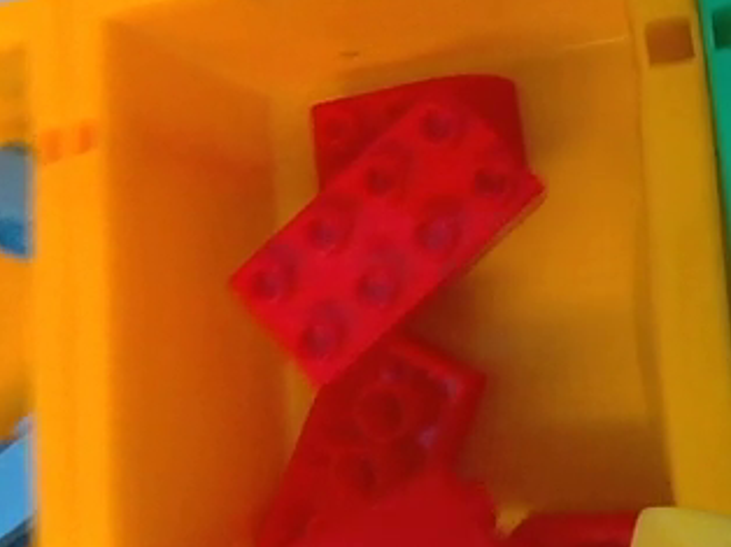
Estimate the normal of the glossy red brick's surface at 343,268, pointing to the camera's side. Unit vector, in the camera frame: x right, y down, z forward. x=-0.41, y=-0.07, z=-0.91
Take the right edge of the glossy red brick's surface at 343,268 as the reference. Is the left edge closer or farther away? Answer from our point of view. Farther away
